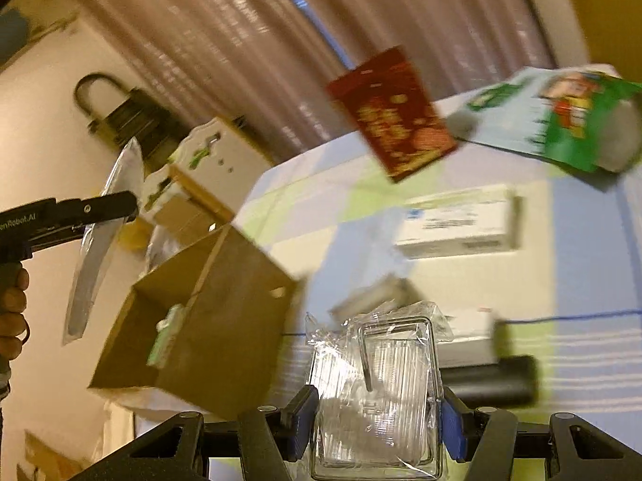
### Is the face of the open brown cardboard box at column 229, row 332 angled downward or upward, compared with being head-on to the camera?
up

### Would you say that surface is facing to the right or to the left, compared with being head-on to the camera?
right

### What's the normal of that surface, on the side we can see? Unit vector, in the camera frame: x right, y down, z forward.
[0.77, -0.28, -0.57]

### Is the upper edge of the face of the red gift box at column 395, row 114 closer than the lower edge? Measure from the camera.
yes

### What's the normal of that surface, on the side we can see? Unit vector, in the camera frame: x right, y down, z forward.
[0.03, 0.60, -0.80]

